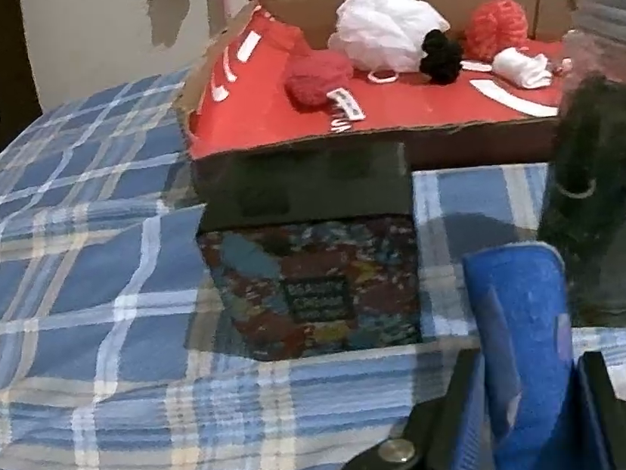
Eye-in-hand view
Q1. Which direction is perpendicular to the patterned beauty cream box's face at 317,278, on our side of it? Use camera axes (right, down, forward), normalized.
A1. (-0.09, 0.65, -0.75)

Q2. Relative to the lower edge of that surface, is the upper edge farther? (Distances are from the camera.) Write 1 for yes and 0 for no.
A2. 0

